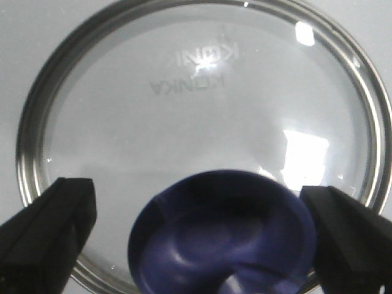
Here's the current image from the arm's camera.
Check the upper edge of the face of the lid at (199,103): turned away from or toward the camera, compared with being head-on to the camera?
Toward the camera
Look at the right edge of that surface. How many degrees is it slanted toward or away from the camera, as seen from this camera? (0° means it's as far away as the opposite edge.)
2 deg away from the camera
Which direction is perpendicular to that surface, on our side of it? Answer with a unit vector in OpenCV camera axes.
x=0.03, y=0.35, z=-0.93
